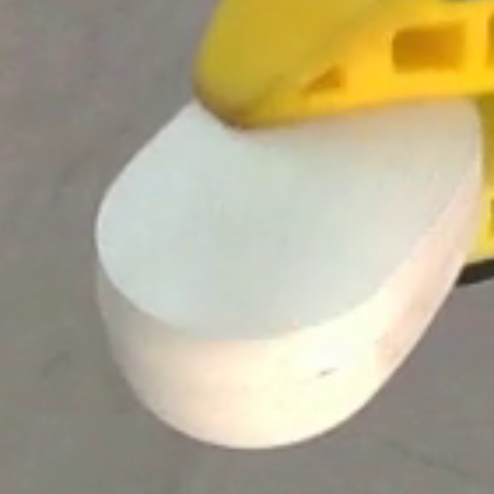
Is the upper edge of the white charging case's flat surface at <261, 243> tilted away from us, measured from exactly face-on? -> yes
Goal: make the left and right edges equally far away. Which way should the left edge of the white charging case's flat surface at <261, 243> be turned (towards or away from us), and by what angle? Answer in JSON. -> {"turn": "towards", "degrees": 4}
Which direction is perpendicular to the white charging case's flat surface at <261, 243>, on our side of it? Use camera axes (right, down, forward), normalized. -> (-0.06, -0.66, -0.75)
